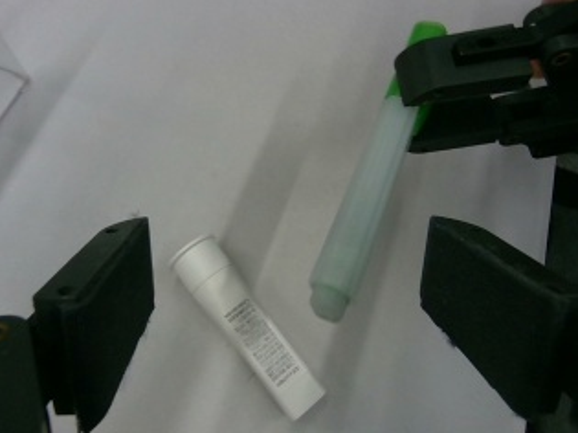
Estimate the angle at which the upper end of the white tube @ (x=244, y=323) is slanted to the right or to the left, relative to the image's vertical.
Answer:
38 deg left
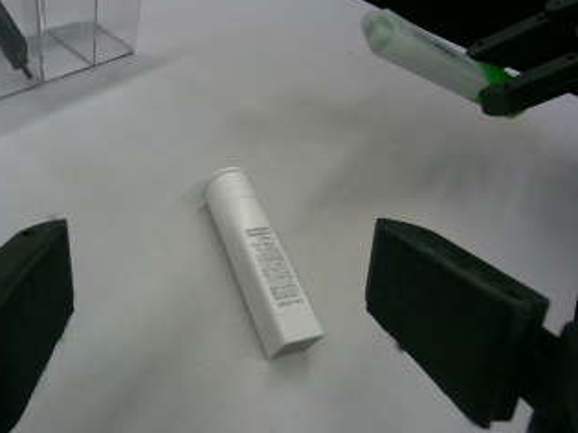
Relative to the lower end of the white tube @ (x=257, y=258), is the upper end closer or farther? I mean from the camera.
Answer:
farther
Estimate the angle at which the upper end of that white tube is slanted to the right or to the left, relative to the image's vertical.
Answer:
23 deg left
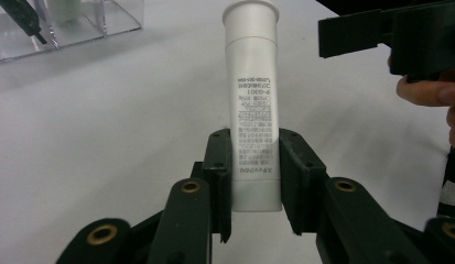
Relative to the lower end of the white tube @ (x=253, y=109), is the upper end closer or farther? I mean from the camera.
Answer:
farther
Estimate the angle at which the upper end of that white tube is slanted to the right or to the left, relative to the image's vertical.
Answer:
1 deg left
